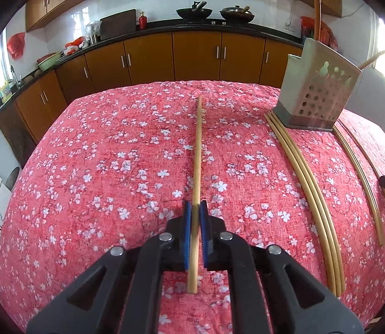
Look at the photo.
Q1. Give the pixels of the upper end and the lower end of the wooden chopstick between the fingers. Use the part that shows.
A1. (199,96) and (192,293)

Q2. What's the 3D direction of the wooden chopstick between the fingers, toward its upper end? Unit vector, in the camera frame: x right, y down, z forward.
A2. x=0.05, y=-0.77, z=0.64

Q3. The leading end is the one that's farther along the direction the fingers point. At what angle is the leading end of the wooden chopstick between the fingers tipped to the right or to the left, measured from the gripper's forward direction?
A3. right by 3°

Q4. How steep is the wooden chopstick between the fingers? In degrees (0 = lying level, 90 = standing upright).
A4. 1°

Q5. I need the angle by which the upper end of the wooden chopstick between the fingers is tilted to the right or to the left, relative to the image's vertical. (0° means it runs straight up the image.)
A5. right by 2°

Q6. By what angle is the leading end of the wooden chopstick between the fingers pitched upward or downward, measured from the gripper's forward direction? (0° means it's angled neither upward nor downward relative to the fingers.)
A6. up by 35°

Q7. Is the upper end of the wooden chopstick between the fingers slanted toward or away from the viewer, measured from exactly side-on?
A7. away

